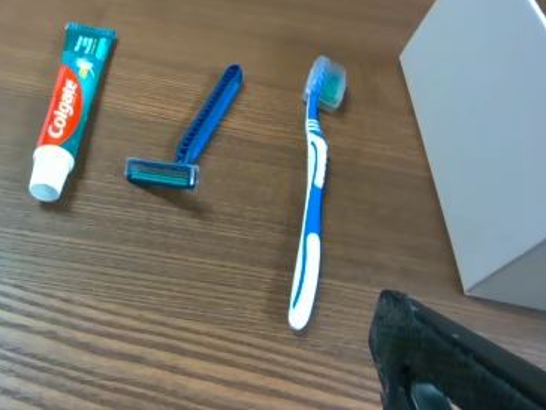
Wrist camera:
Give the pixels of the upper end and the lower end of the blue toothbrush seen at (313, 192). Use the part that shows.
(323, 57) and (303, 331)

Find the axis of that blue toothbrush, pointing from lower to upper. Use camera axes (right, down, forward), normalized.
x=0.12, y=-0.79, z=0.60

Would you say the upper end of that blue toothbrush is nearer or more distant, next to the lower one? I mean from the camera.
More distant.

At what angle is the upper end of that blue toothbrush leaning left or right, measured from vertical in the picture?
Right by 4°.

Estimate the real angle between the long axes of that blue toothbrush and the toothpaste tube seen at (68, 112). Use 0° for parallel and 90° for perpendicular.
10°.

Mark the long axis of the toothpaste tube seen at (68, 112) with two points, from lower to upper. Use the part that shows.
(40, 200) and (96, 24)

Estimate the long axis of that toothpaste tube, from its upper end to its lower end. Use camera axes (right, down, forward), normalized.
x=0.05, y=0.81, z=-0.58

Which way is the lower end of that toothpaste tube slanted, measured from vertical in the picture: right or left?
Left.

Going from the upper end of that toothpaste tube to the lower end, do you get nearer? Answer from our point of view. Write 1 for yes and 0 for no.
1

